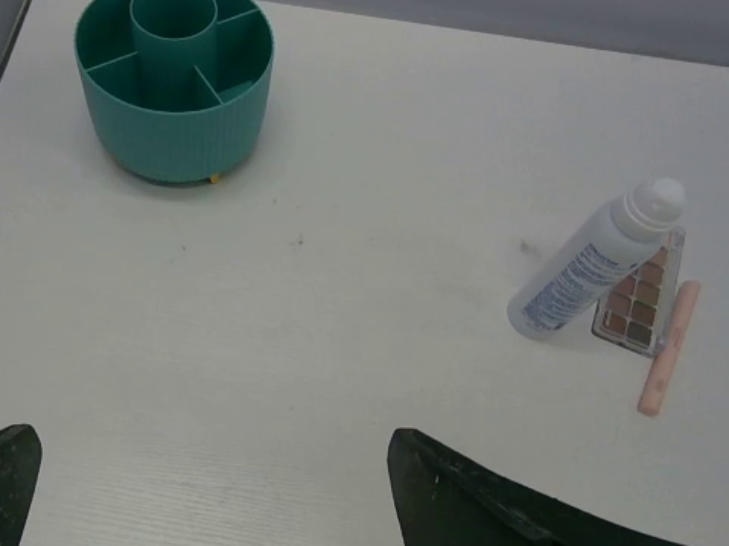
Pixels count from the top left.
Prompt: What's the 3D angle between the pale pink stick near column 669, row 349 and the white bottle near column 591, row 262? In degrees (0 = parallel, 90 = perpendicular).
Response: 87°

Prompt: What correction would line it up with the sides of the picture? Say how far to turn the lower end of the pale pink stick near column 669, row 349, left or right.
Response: Turn it right by 20°

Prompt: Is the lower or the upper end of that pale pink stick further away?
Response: The upper end

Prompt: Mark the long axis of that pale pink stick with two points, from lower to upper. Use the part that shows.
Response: column 646, row 415 and column 694, row 281

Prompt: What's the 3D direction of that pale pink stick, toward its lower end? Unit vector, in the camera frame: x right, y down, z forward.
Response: [-0.43, 0.71, -0.56]

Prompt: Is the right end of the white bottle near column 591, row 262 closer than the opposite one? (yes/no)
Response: Yes

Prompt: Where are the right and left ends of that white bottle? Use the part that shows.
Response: column 679, row 183 and column 516, row 329

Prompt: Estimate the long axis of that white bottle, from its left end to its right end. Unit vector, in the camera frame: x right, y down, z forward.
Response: [0.27, -0.54, -0.80]

